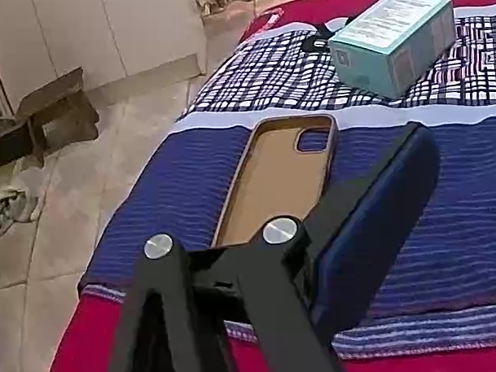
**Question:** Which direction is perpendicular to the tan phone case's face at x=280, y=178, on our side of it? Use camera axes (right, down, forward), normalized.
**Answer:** [-0.38, -0.72, -0.58]

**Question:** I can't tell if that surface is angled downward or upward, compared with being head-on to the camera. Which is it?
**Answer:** upward

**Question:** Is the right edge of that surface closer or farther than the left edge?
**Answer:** closer

